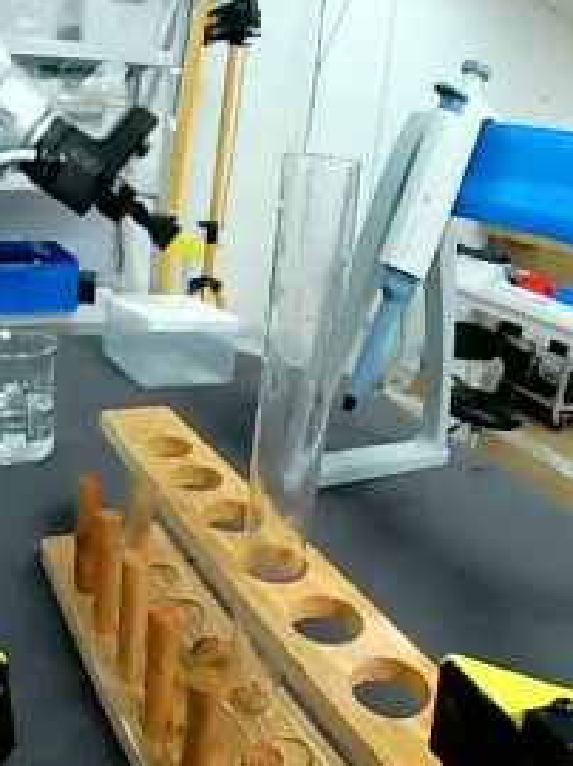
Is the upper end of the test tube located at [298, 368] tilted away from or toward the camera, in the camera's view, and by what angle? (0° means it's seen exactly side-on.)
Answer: toward by 21°
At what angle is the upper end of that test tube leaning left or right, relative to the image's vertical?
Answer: right by 8°
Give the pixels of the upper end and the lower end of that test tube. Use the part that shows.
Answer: [324, 156] and [267, 579]
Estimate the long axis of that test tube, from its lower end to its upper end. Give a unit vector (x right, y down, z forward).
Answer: [0.12, -0.93, -0.33]
